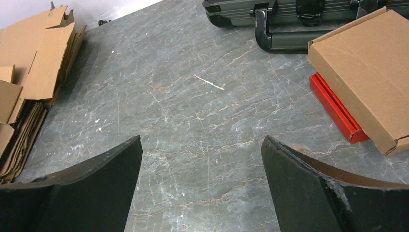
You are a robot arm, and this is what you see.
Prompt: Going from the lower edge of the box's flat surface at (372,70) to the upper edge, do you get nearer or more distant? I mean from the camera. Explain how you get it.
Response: Normal (right, down, forward): [-0.38, -0.48, -0.79]
Result: More distant.

